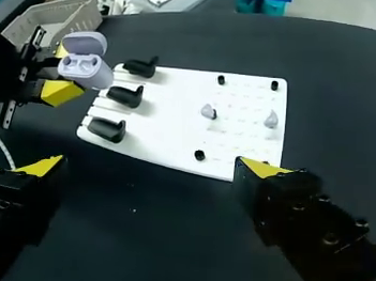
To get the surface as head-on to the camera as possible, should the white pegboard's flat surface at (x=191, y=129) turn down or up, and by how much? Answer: Turn it down by 28°
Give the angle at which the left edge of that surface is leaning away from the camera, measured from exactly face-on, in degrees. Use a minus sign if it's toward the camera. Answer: 10
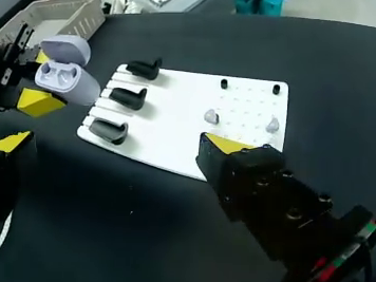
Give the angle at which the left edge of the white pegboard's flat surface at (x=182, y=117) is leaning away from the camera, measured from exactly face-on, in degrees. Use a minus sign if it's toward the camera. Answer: 11
